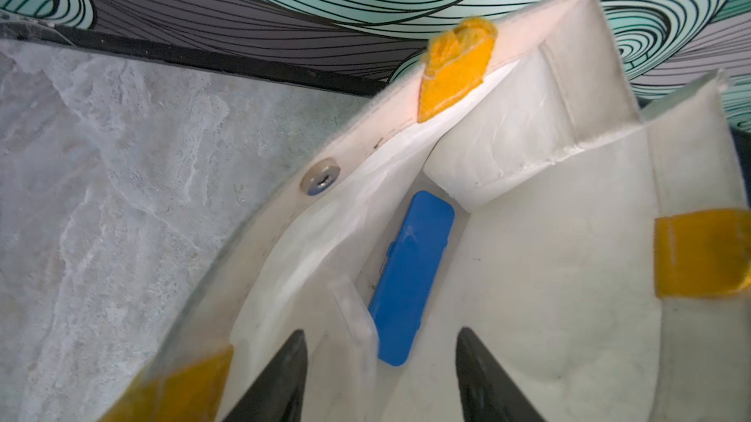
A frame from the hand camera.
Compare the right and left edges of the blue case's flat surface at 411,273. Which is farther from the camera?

The right edge.

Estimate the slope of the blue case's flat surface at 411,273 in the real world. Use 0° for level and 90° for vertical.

5 degrees.

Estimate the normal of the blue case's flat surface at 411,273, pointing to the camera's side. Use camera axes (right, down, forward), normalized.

[0.15, -0.14, -0.98]

